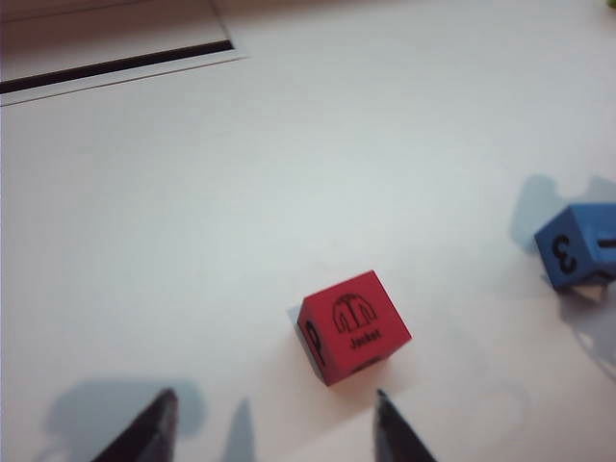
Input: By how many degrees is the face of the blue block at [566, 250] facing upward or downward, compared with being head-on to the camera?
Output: 3° down
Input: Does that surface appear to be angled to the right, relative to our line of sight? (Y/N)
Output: N
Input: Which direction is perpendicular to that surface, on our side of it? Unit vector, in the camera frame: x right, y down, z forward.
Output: [-0.99, 0.02, -0.12]
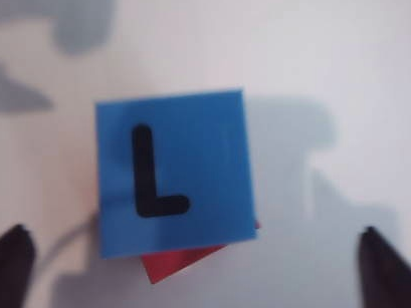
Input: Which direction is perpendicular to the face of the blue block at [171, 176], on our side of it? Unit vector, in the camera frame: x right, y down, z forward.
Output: [0.02, -0.02, -1.00]
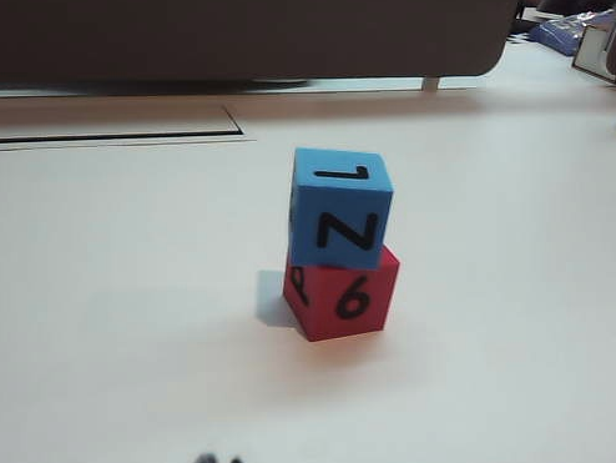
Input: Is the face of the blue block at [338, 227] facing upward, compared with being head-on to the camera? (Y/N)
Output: N
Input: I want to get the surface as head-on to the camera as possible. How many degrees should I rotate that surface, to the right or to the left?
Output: turn it 5° left
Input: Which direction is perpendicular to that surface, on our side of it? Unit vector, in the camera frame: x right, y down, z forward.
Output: [0.03, 0.51, -0.86]
